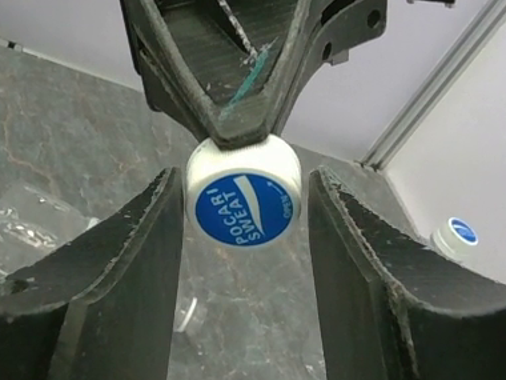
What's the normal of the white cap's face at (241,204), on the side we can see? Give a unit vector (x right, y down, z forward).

[-0.01, 0.57, -0.82]

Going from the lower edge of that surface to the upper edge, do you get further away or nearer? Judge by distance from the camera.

Nearer.

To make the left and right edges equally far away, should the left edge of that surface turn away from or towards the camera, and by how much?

Turn it 2 degrees towards the camera.

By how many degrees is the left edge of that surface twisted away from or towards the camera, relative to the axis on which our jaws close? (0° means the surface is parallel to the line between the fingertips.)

0 degrees.

